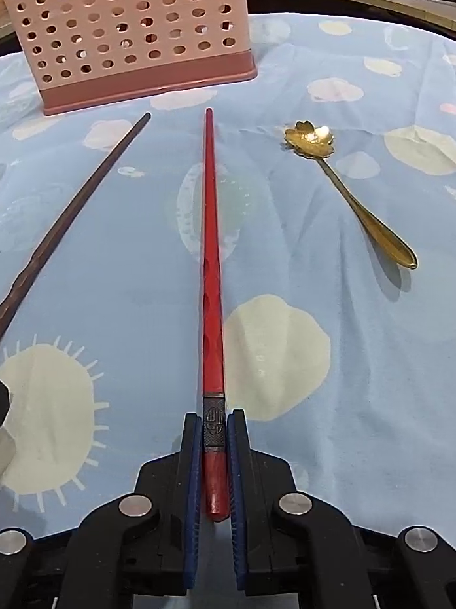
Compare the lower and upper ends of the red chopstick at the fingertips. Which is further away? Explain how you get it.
Ends: lower column 216, row 522; upper column 208, row 108
Axis, upper to lower (right, down, forward): x=0.04, y=0.78, z=-0.62
Result: upper

